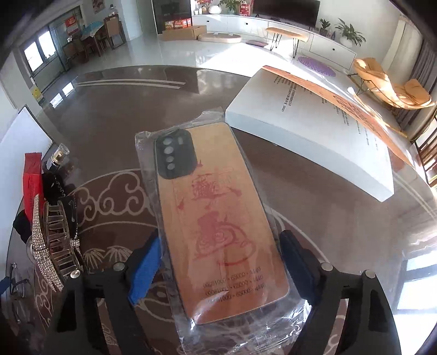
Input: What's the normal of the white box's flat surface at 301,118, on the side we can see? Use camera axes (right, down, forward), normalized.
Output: x=-0.05, y=-0.45, z=-0.89
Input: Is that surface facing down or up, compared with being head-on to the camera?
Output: up
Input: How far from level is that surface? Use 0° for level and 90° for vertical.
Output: 3°
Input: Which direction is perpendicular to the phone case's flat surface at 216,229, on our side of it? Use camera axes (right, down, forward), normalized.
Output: x=0.00, y=-0.49, z=-0.87
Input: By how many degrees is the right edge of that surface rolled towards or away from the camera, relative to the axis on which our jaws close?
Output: 1° away from the camera
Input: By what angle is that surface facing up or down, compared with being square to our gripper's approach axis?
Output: 41° up
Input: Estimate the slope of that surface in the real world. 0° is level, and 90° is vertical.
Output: 1°
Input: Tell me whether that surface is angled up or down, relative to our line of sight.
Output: up
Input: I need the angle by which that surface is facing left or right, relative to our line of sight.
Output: 1° left
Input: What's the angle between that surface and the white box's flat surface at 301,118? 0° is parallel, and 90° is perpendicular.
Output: 4°
